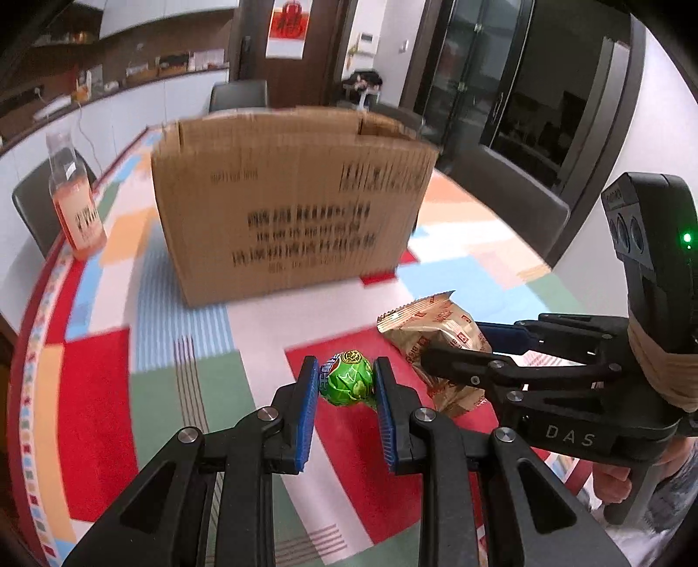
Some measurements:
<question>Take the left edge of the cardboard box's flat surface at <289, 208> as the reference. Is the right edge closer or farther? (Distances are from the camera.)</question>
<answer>farther</answer>
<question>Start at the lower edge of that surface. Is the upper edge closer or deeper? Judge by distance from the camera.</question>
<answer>closer</answer>
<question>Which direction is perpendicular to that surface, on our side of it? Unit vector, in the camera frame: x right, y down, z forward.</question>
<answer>x=0.39, y=0.69, z=-0.61</answer>
